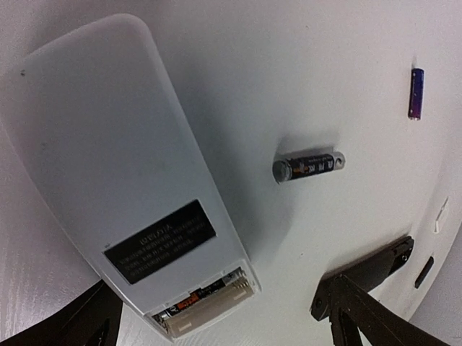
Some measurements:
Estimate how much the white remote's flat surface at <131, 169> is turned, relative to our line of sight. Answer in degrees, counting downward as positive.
15

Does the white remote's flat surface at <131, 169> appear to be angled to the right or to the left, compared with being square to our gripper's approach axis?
Right

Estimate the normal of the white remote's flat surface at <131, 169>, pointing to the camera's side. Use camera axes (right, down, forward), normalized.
[0.45, 0.26, -0.85]

